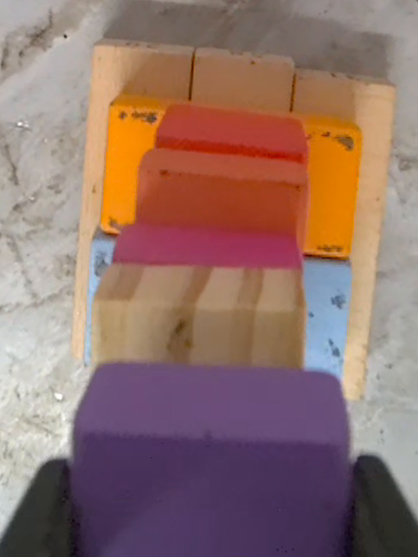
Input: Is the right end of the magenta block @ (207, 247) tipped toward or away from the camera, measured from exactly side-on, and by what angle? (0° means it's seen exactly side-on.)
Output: 2° toward the camera.
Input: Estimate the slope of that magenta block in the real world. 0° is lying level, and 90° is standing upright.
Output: 0°.
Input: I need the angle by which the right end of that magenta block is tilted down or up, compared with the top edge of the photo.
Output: 3° down.
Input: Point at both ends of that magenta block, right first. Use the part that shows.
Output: (302, 253) and (113, 242)
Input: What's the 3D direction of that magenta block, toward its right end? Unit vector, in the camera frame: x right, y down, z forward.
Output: (1.00, 0.05, -0.03)
